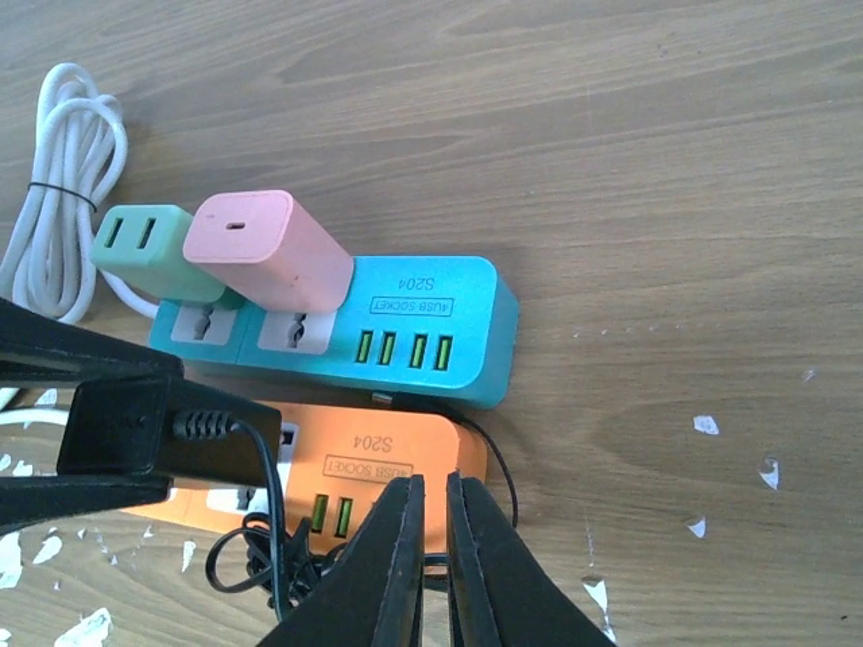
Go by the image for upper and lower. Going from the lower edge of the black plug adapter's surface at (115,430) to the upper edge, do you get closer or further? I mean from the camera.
Further
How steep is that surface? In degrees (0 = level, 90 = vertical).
4°
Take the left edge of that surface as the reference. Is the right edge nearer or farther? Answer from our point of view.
Nearer
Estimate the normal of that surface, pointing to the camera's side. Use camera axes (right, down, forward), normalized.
x=-0.30, y=-0.35, z=-0.89
